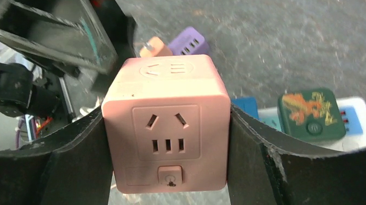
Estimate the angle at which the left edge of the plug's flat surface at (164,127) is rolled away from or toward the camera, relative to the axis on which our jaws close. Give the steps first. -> Normal (right, down, forward): x=0.04, y=0.45, z=-0.89
Line between the fingertips: x=1.00, y=0.00, z=0.05
Result: 0 degrees.
